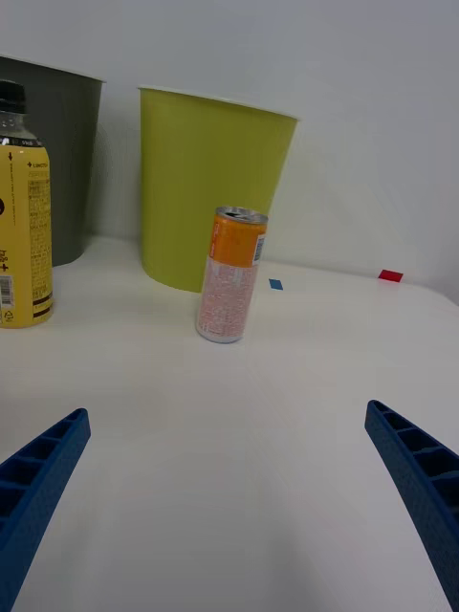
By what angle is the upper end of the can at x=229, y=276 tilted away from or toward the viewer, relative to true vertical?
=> 1 degree toward
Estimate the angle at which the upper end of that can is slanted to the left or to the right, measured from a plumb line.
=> 2 degrees left
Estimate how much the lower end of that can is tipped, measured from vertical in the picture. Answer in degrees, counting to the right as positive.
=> -9
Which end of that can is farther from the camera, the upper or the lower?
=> Lower
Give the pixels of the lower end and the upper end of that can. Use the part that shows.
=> x=218, y=343 and x=240, y=207
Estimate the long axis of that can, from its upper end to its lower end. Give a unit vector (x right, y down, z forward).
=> [-0.15, 0.88, 0.45]
